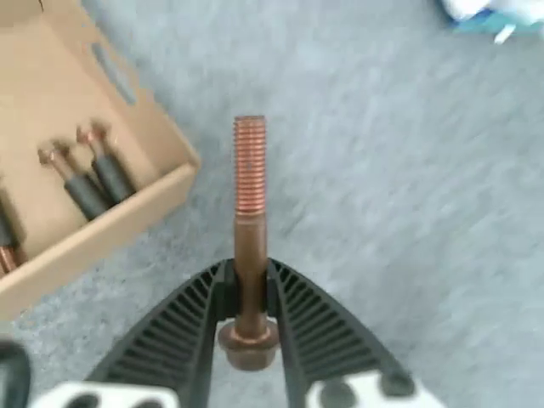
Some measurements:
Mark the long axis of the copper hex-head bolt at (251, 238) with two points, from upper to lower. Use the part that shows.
(251, 115) and (251, 370)

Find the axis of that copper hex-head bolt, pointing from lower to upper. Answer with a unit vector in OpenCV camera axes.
x=0.00, y=-1.00, z=-0.03

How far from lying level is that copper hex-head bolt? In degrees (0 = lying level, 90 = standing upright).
17°

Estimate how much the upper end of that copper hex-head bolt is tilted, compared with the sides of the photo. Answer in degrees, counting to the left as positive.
0

